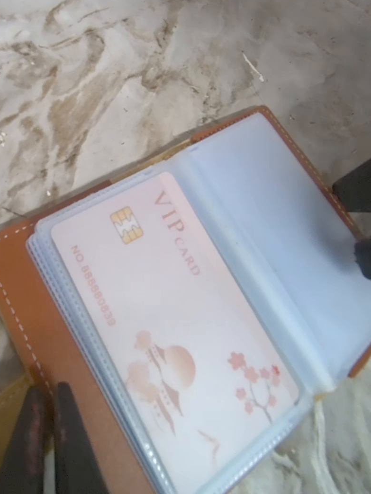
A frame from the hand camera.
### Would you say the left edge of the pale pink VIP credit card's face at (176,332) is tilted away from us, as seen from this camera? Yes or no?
no

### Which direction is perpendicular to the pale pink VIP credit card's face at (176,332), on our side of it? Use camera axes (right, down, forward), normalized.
(0.52, -0.26, -0.81)

